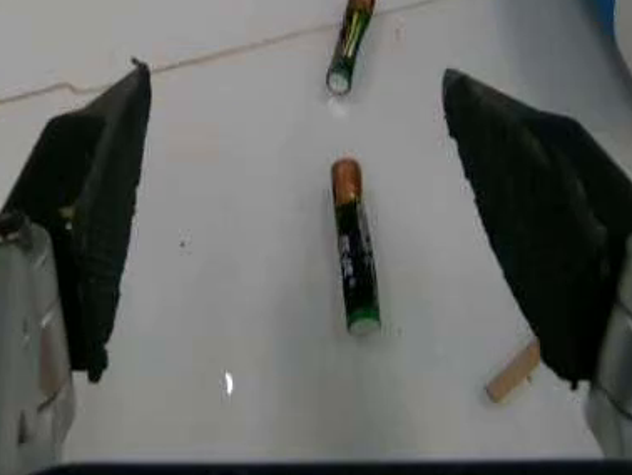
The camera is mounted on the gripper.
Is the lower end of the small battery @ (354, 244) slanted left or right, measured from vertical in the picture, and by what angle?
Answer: Right by 6°
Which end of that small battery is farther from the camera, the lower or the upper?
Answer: The upper end
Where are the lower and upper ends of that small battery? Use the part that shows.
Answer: (364, 334) and (344, 158)
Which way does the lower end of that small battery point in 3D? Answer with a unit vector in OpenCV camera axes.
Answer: x=0.08, y=0.88, z=-0.47
